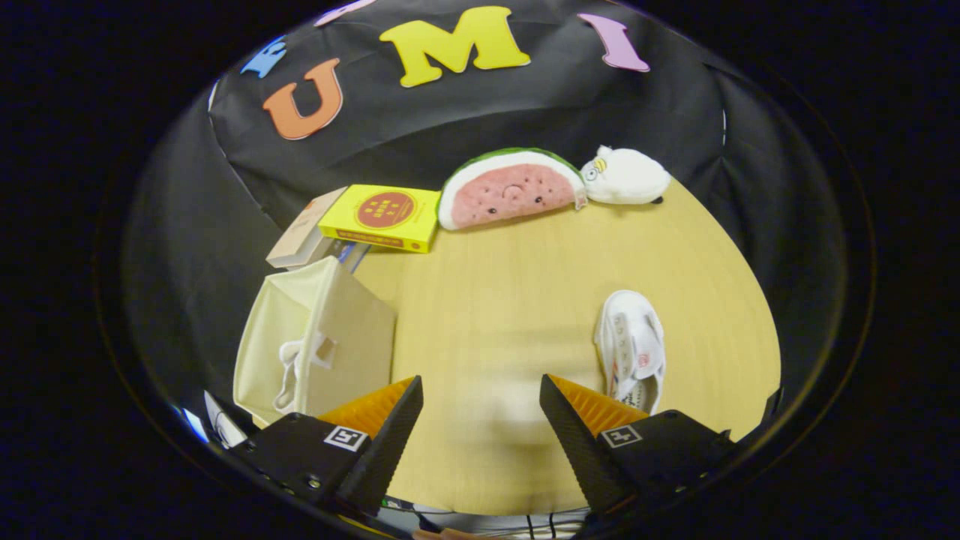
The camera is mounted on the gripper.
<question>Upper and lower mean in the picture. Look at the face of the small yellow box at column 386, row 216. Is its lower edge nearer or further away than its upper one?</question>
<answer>Nearer</answer>
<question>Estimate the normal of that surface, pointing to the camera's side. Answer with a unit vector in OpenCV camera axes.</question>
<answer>(0.13, -0.55, -0.83)</answer>
